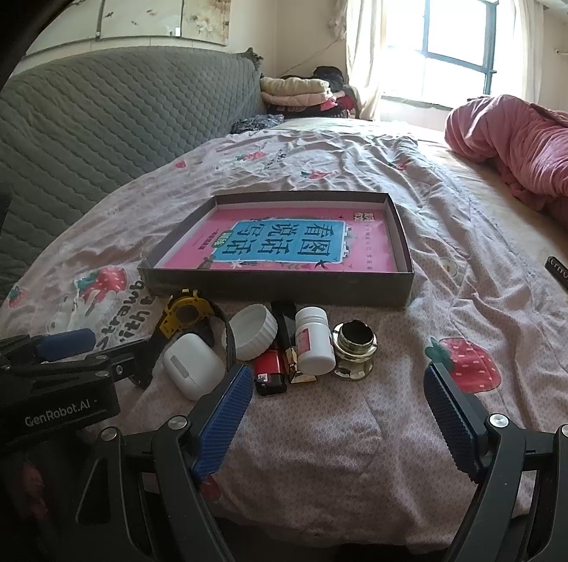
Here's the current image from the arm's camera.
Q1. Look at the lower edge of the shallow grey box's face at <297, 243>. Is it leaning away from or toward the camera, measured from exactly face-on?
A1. Toward the camera

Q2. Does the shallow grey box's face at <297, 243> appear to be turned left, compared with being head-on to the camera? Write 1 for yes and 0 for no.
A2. 1

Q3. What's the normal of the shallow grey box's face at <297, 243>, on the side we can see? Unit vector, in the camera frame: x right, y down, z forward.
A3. (-0.12, -0.79, -0.60)

